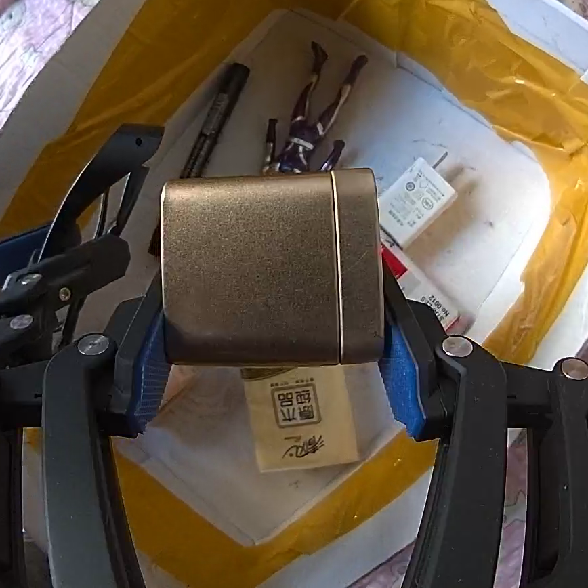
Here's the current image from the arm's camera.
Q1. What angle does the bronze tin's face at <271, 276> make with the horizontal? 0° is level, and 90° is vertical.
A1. 8 degrees

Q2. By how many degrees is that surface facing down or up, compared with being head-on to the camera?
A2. Down by 3 degrees

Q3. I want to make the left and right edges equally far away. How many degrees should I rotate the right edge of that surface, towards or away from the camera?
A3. Turn it away from the camera by 7 degrees

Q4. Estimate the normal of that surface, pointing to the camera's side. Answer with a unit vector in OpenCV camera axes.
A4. (-0.06, 0.10, -0.99)

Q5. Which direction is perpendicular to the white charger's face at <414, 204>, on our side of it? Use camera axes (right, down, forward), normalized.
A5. (-0.21, 0.04, -0.98)

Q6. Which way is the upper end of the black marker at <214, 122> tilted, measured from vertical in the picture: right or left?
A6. Right

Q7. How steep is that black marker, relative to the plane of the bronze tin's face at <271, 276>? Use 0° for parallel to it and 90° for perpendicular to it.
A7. 3 degrees

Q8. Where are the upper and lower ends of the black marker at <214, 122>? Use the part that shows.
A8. <241, 63> and <188, 181>

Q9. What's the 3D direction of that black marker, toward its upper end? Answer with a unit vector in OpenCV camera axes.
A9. (0.37, -0.93, -0.06)

